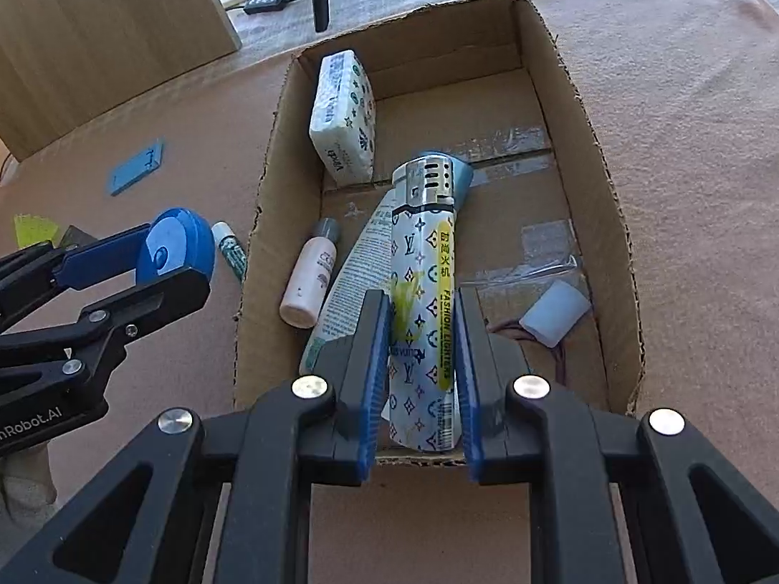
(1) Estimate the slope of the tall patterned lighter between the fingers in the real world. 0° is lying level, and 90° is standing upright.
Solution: 18 deg
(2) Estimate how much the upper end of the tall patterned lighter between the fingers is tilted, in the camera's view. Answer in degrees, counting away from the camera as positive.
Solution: 1
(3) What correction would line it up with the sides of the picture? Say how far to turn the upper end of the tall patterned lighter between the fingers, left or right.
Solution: Turn it left by 1 deg
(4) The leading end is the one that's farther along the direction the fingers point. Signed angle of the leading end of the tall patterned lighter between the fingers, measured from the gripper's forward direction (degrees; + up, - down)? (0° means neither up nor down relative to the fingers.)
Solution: 59
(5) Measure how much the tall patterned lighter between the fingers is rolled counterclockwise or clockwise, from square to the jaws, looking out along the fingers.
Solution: Clockwise by 1 deg
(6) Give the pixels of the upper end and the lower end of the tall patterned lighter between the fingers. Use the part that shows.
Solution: (424, 155) and (420, 451)
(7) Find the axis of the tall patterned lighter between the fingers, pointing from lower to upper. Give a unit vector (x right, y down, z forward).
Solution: [0.03, -1.00, 0.04]
